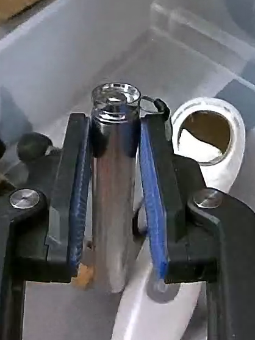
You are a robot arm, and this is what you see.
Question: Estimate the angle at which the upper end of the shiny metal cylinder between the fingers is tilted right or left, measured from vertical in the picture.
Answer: Right by 1°

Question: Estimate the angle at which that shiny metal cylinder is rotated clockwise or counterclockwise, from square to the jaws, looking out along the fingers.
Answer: 0°

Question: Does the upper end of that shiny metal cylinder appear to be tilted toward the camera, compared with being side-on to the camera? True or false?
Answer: True

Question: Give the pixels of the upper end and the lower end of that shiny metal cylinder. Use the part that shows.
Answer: (115, 83) and (111, 292)

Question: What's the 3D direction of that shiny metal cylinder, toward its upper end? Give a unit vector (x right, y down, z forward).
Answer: [0.03, -0.80, -0.60]

